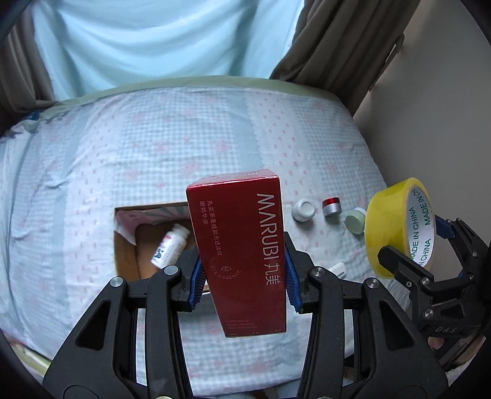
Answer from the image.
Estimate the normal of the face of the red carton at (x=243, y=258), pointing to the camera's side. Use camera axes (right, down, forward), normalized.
x=0.02, y=0.20, z=-0.98
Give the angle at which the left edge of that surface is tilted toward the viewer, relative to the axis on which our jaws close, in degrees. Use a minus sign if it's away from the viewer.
0
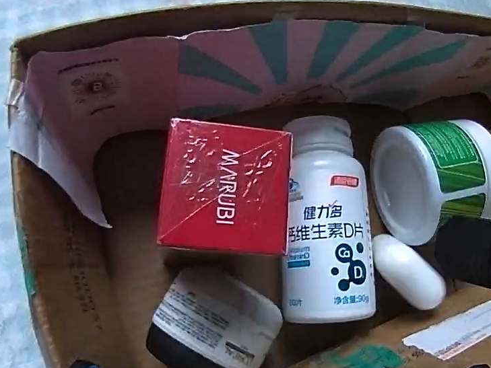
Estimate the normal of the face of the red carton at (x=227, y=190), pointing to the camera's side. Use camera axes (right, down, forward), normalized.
x=0.19, y=-0.24, z=-0.95
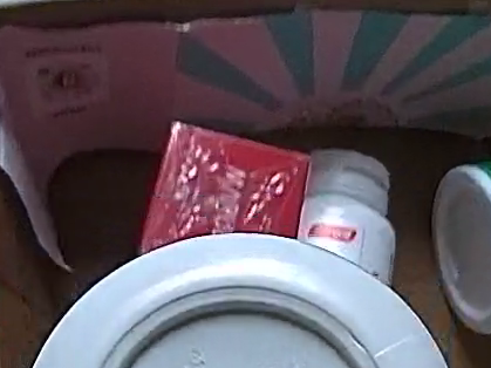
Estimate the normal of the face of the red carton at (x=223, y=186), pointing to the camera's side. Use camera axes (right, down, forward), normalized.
x=0.18, y=-0.38, z=-0.91
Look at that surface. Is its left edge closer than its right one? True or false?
true
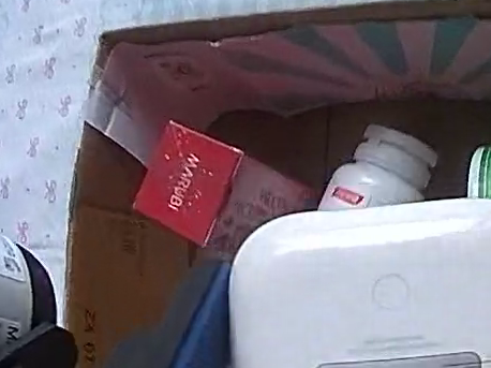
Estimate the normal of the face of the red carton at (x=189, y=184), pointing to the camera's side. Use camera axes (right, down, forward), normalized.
x=-0.44, y=-0.20, z=-0.87
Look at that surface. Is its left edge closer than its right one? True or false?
false
